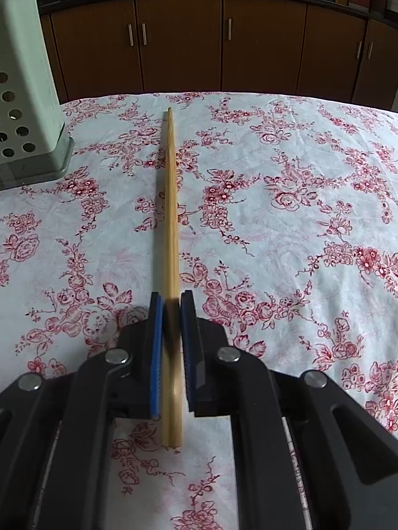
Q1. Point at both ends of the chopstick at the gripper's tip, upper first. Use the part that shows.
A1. (x=170, y=108) and (x=173, y=447)

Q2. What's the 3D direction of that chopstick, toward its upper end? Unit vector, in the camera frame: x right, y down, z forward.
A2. (-0.07, -0.84, 0.55)

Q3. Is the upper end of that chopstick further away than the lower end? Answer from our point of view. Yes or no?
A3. Yes.

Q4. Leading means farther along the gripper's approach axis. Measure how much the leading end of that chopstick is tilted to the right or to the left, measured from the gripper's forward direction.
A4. 1 degree to the left.

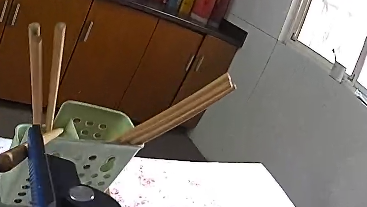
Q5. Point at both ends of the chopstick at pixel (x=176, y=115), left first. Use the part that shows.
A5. (x=116, y=146) and (x=232, y=80)

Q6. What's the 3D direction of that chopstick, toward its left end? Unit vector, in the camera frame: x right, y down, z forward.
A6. (-0.85, 0.47, 0.24)

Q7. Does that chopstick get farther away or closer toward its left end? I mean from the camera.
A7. Farther away.

